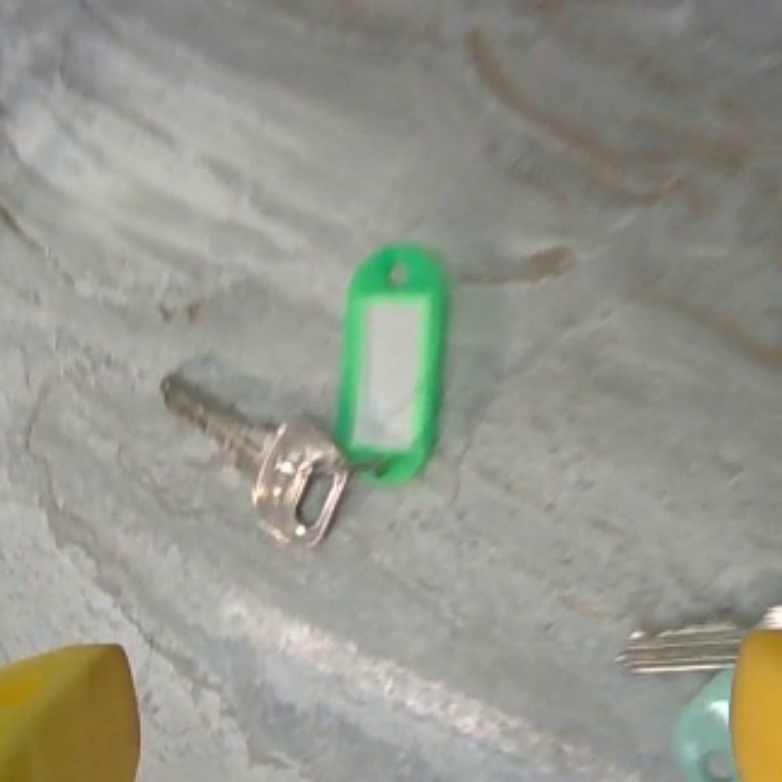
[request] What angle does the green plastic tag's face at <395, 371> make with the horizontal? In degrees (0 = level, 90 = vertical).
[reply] 3 deg
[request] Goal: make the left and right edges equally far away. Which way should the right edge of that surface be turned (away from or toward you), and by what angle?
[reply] Turn it 27 deg away from me
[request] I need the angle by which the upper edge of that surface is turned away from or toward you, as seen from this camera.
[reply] 3 deg away
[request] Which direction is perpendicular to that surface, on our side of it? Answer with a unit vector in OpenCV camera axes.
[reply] [-0.46, -0.03, -0.89]
